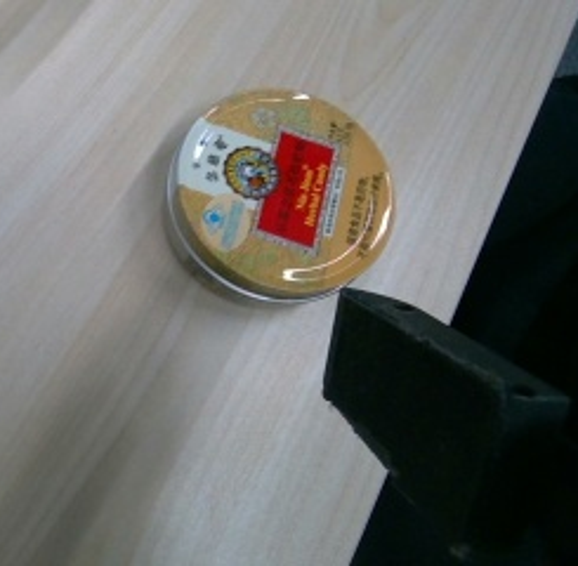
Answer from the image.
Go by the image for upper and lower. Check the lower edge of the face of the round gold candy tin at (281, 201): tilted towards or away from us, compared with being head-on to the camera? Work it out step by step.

Normal (right, down, forward): [0.41, -0.27, -0.87]
Result: towards

